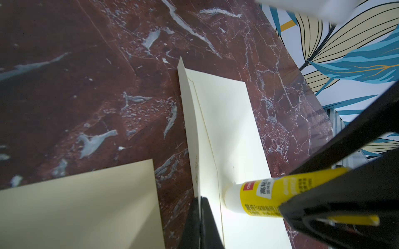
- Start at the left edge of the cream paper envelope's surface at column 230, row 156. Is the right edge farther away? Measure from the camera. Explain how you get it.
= Normal (right, down, forward): [0.53, -0.31, -0.79]
Result: yes
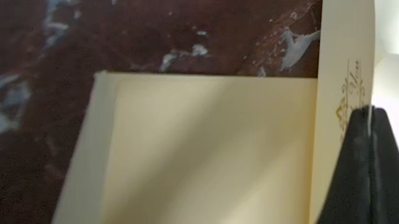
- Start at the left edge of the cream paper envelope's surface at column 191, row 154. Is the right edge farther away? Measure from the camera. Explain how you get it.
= Normal (right, down, forward): [0.31, 0.13, -0.94]
Result: yes
